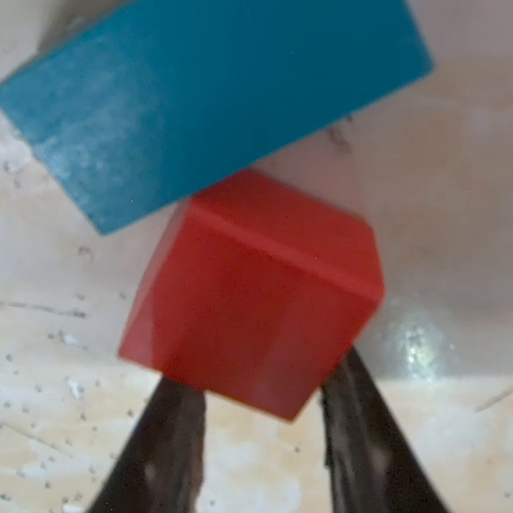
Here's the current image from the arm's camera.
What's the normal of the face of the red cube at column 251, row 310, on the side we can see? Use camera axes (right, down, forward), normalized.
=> x=-0.05, y=0.64, z=-0.77
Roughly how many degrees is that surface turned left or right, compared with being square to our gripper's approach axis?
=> 2 degrees left
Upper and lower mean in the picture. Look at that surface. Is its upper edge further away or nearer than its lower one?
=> nearer
